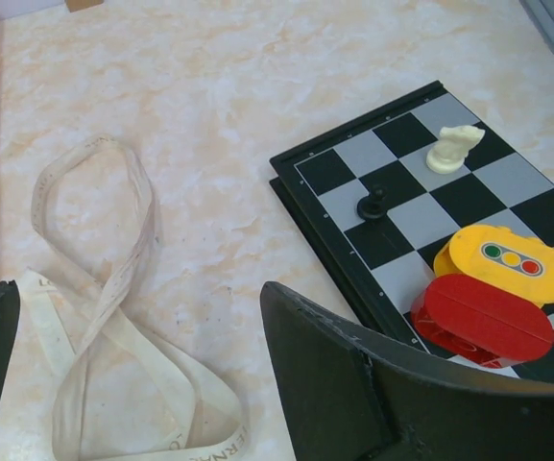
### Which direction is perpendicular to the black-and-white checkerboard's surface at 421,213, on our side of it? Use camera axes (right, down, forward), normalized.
x=0.01, y=-0.43, z=-0.90

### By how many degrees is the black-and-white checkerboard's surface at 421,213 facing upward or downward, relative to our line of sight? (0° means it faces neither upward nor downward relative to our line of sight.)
Upward by 29°

